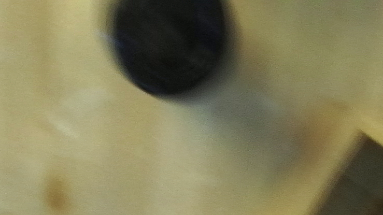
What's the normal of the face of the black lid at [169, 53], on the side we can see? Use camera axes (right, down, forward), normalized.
[0.02, 0.09, -1.00]
